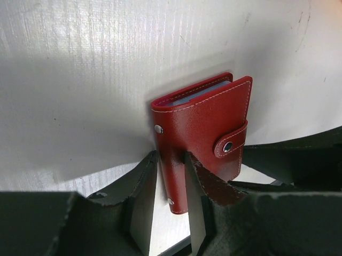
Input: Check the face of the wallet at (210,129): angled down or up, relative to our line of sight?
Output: Down
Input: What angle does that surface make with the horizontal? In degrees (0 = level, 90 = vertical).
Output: 3 degrees
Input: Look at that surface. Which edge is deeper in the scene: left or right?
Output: The right edge
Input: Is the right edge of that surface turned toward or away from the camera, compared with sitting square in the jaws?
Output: Away from the camera
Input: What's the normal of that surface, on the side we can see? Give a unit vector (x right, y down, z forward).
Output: x=0.55, y=0.43, z=-0.72
